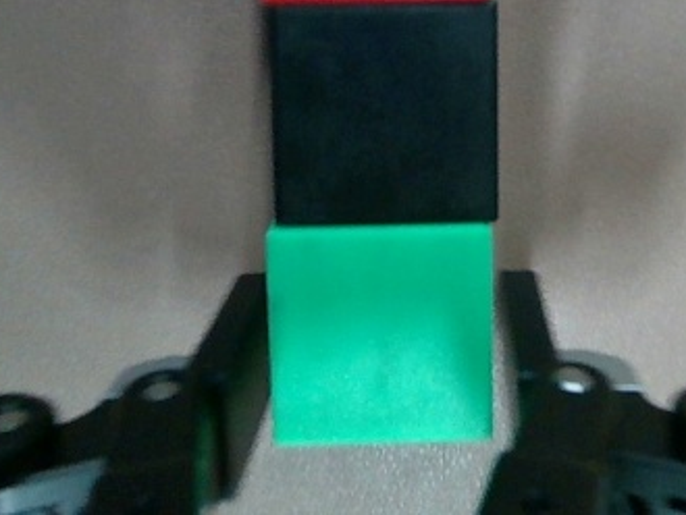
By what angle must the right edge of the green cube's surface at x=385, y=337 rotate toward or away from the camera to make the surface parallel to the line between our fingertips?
Turn it 1° toward the camera.

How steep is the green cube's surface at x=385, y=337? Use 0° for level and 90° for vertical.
1°.

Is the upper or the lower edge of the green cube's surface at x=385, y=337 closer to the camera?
The upper edge.

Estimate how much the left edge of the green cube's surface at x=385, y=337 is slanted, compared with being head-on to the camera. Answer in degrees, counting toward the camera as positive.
-2

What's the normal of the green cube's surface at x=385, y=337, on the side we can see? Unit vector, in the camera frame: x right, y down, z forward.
x=-0.09, y=0.33, z=-0.94

